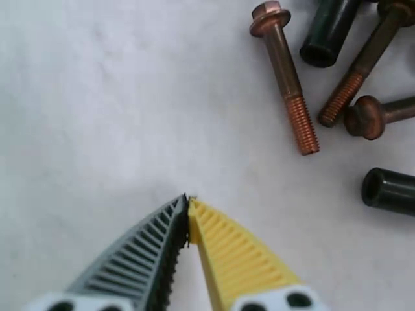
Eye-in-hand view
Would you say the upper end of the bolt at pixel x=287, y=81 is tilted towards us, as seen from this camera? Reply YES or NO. NO
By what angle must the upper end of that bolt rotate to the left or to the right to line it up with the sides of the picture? turn it right by 18°
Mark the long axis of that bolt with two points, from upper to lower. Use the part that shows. x=262, y=3 and x=311, y=153
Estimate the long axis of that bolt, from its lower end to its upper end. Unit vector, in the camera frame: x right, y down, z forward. (-0.29, -0.96, 0.08)
